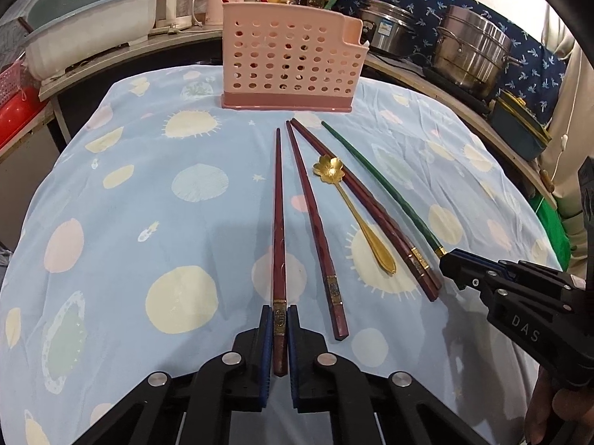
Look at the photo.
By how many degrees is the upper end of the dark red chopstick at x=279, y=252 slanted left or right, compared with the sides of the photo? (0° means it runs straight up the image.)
Left by 1°
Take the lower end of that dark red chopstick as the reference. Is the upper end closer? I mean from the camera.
Nope
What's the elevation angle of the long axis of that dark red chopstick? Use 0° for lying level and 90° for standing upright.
4°
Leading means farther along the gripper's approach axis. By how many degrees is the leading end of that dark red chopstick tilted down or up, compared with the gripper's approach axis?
Up by 39°
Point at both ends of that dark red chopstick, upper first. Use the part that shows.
x=277, y=128 and x=280, y=376
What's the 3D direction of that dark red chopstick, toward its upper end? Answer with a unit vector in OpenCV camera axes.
x=-0.06, y=-0.74, z=0.67
